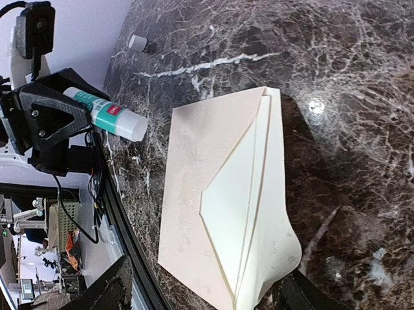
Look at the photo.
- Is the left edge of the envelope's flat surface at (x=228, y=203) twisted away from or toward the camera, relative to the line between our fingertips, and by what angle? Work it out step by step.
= Normal (right, down, forward): x=-0.75, y=-0.10, z=-0.65
Line between the fingertips: x=1.00, y=-0.01, z=0.02
Result: 50° away from the camera
